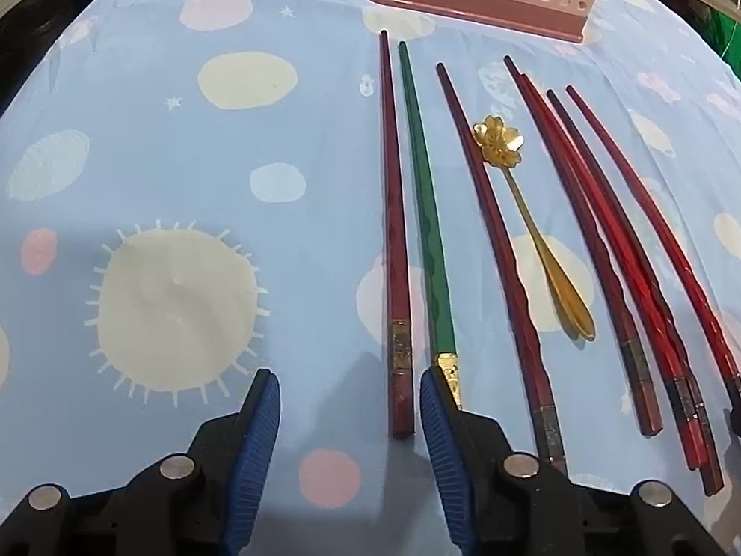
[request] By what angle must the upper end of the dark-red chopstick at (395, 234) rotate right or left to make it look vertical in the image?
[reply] Turn it right by 3°
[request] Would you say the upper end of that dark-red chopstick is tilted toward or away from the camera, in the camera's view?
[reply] Away
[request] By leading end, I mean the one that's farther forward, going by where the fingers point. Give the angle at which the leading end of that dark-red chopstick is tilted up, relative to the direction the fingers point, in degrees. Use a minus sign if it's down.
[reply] 41
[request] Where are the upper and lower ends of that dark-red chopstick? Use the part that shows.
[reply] (383, 31) and (401, 438)
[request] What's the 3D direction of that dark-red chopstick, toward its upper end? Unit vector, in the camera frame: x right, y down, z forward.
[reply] x=0.00, y=-0.86, z=0.52
